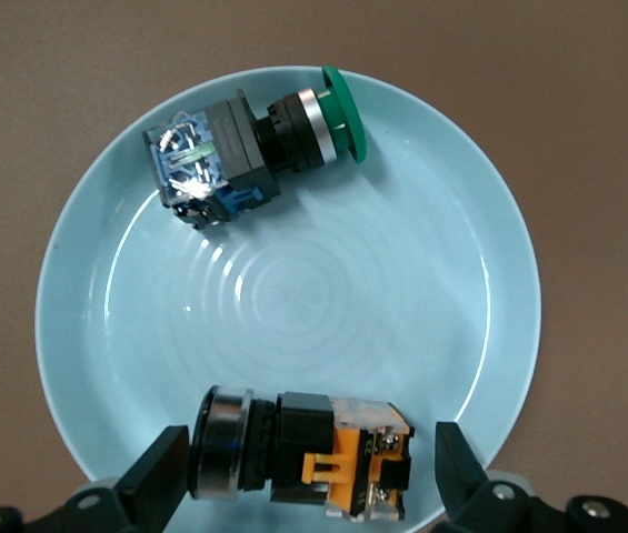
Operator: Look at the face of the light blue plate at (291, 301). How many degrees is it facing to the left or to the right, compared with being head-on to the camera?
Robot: Left by 7°.
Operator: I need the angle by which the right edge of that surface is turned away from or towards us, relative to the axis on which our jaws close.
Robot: 0°.
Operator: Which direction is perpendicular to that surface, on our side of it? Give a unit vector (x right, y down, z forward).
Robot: (-0.08, -0.21, -0.98)
